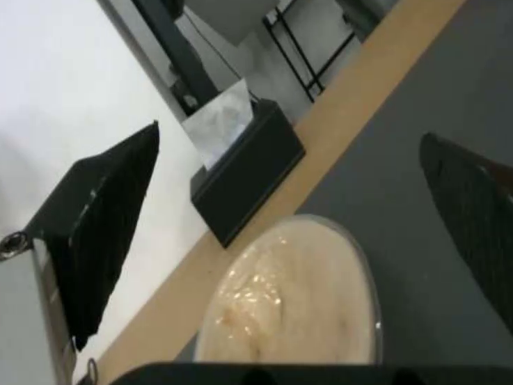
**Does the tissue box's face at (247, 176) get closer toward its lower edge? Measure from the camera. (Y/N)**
N

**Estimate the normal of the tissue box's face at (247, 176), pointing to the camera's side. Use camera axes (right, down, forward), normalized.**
x=0.21, y=0.22, z=-0.95

